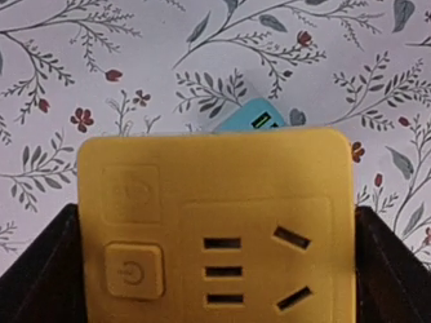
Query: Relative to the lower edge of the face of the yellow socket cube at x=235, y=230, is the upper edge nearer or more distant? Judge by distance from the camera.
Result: nearer
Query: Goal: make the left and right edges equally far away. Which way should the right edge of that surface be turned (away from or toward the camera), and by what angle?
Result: turn it away from the camera by 4°
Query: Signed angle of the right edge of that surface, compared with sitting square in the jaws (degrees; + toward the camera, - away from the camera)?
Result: 6
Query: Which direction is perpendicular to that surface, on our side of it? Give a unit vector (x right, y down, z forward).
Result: x=-0.12, y=0.09, z=-0.99
